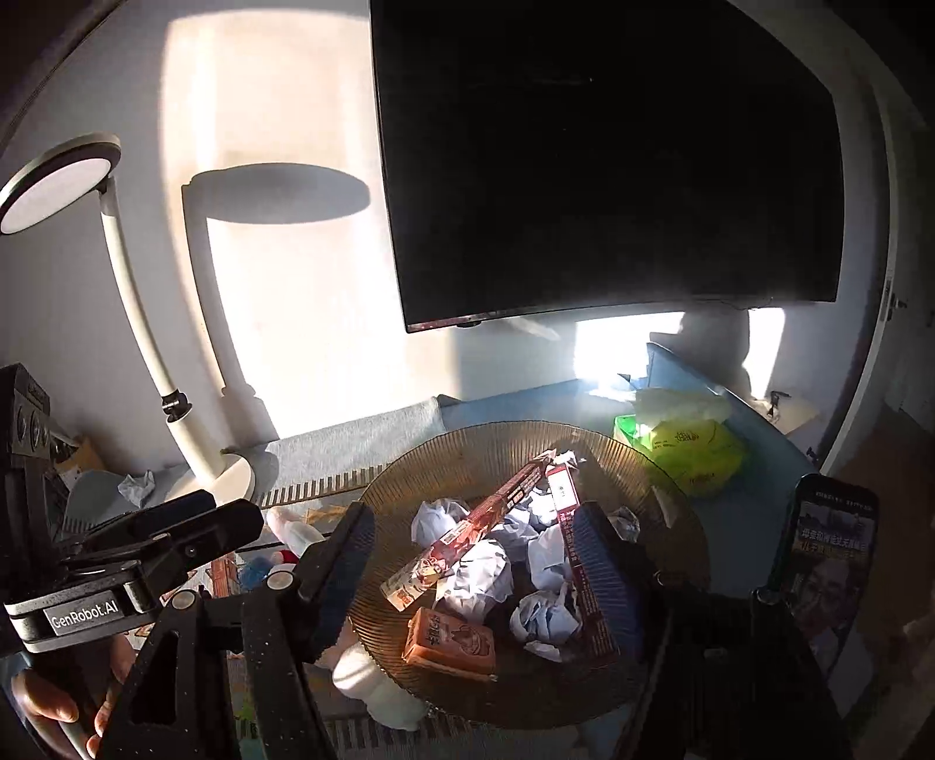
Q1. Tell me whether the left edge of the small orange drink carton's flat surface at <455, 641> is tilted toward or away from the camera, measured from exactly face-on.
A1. Toward.

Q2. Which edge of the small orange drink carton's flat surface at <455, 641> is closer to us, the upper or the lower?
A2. Lower.

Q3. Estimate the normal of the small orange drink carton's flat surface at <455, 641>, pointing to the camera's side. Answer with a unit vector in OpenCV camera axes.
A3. (0.43, -0.89, -0.16)

